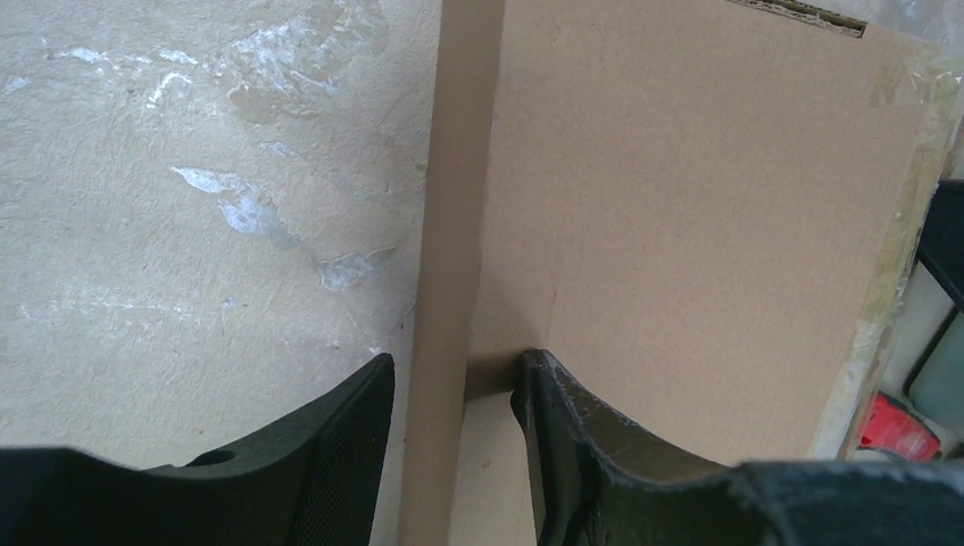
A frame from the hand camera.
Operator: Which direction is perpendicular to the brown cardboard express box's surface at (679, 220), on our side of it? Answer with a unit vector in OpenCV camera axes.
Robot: x=0.29, y=0.27, z=-0.92
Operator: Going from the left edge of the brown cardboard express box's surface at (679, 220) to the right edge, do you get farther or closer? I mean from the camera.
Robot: Farther
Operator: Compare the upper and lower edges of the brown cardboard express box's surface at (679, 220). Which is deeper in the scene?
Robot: Lower
